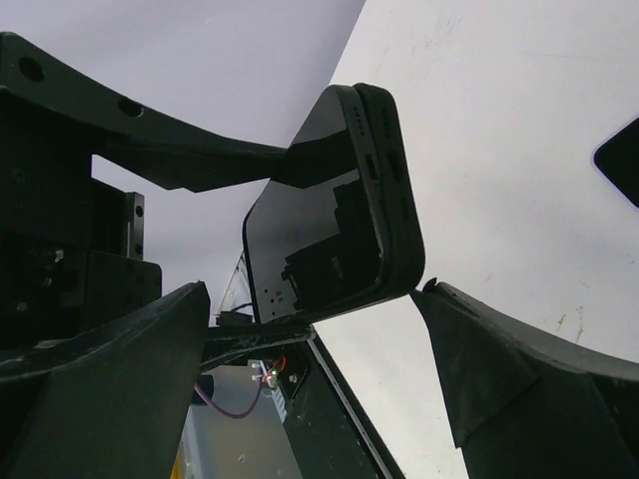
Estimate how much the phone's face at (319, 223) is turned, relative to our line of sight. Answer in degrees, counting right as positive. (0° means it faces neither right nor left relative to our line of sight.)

-64

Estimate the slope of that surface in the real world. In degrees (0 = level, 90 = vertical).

17°

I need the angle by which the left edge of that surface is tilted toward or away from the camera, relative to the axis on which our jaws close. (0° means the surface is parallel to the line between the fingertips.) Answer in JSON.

{"direction": "away", "degrees": 64}

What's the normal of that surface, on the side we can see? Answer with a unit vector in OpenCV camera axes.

[-0.90, 0.04, -0.43]

